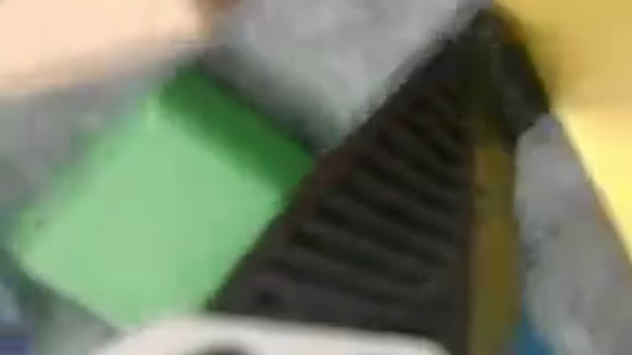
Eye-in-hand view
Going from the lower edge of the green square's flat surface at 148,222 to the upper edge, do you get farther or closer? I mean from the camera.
closer
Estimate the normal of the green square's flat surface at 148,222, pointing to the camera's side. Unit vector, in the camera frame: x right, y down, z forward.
(-0.33, 0.63, -0.71)
